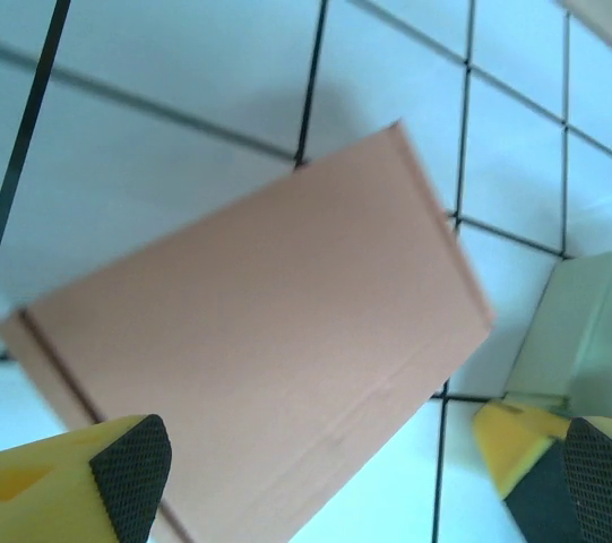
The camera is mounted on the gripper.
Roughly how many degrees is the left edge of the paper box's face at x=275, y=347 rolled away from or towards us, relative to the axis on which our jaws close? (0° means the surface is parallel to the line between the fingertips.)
towards us by 31 degrees
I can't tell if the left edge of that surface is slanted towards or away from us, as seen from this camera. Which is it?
towards us
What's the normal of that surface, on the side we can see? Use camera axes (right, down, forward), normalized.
(0.40, -0.12, -0.91)
